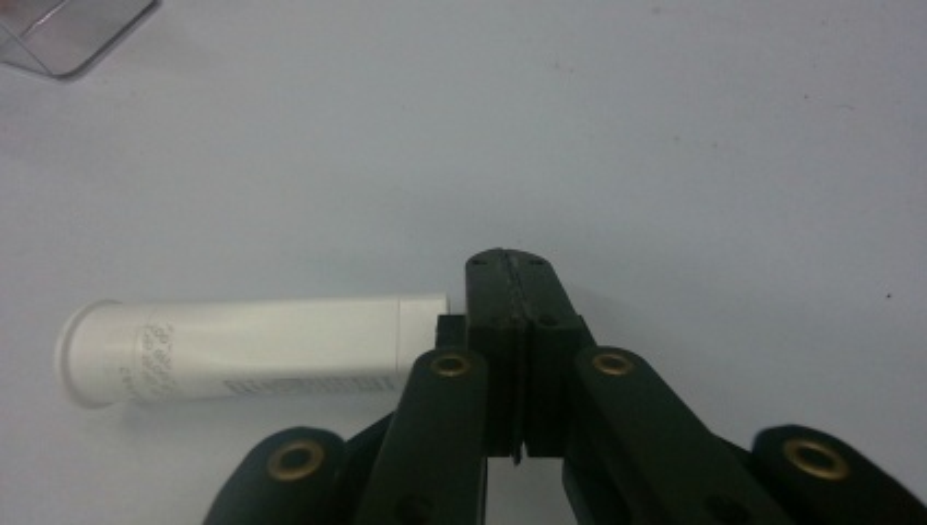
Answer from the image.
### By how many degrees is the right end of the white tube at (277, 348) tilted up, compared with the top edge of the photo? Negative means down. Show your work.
Ends: right (447, 337); left (55, 362)
Result: 4

